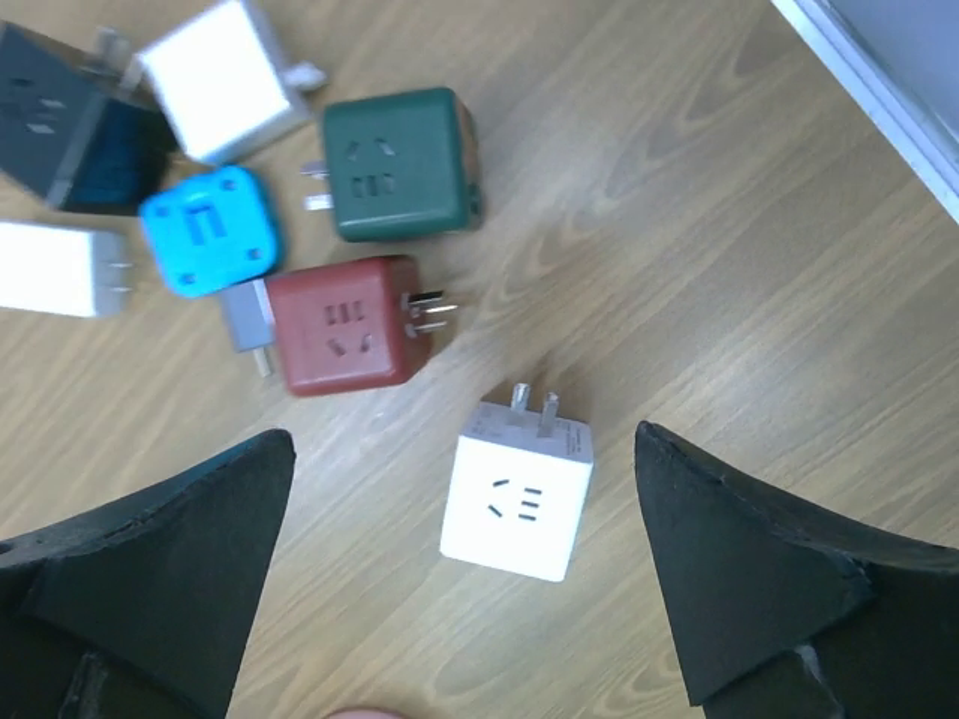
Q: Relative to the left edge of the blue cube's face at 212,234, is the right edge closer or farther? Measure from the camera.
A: Closer
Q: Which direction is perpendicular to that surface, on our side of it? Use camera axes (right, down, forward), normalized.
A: (-0.11, 0.16, -0.98)
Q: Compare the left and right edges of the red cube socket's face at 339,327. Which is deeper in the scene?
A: Left
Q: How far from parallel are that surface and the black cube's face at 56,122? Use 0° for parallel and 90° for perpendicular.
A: 4°
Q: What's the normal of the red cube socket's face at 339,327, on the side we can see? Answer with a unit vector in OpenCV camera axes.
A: (-0.14, 0.17, -0.98)
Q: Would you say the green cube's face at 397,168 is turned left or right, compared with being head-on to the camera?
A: Left
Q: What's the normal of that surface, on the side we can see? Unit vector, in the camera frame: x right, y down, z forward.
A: (-0.13, 0.18, -0.97)
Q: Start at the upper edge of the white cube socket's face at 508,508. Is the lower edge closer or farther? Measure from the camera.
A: Farther
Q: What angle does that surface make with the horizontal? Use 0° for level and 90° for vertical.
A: 1°
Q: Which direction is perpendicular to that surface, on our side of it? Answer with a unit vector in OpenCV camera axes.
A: (-0.16, 0.16, -0.97)
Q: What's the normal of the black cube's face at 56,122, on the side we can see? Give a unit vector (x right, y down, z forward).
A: (-0.09, 0.21, -0.97)
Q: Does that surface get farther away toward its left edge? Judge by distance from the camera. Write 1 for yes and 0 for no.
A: 1
